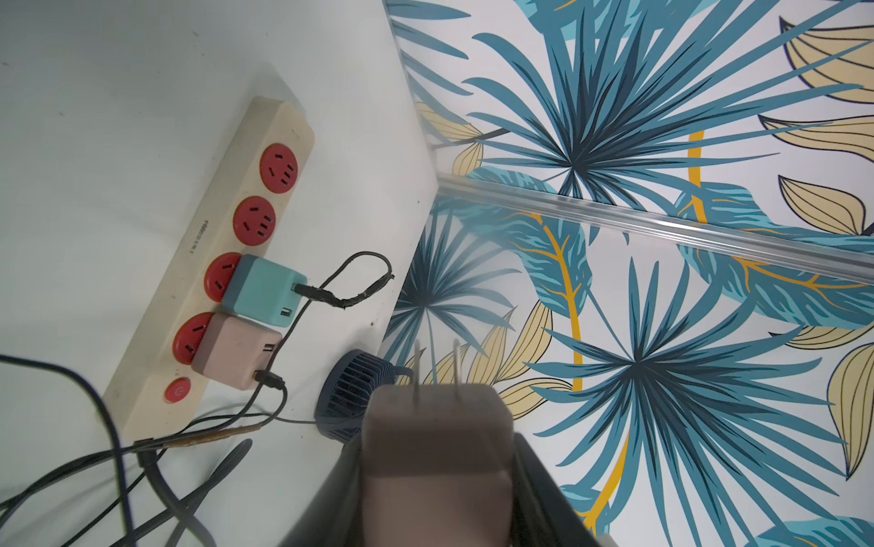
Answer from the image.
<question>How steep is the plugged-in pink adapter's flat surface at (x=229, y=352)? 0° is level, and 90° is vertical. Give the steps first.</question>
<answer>Normal (right, down, forward): [-0.08, -0.23, -0.97]
Up: [0.92, 0.26, -0.28]
Result: 82°.</answer>
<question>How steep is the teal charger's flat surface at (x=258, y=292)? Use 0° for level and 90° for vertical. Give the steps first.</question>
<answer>Normal (right, down, forward): [-0.06, -0.24, -0.97]
Up: [0.92, 0.26, -0.28]
Result: 81°.</answer>
